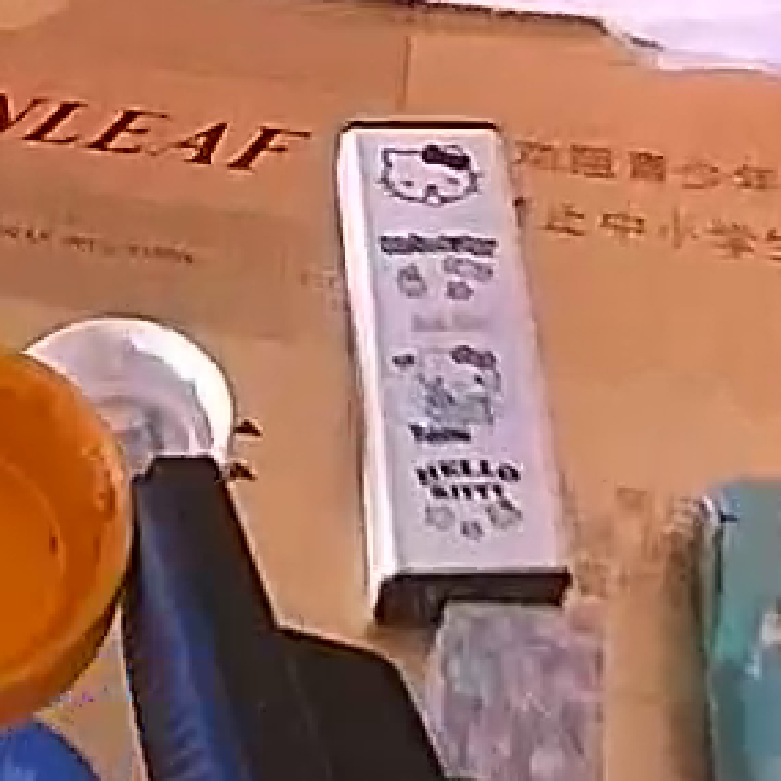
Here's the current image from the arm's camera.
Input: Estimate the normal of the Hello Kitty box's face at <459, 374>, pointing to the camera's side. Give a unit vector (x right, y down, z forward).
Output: x=0.11, y=-0.57, z=-0.82
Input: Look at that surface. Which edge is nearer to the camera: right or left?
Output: The left edge
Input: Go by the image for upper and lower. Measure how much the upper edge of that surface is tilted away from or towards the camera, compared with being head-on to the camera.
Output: Away from the camera by 36°
